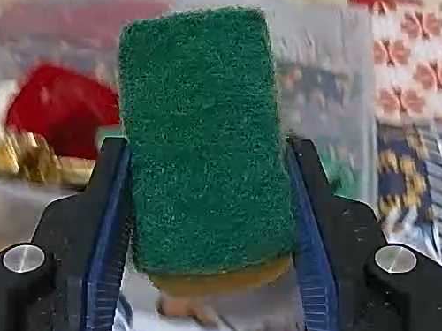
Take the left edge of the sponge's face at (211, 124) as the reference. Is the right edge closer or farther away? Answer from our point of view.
Closer.

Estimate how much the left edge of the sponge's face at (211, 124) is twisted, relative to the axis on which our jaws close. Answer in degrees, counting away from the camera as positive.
9

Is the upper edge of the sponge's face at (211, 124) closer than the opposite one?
No.

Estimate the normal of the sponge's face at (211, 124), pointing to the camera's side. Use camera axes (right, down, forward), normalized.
x=-0.13, y=-0.34, z=-0.93

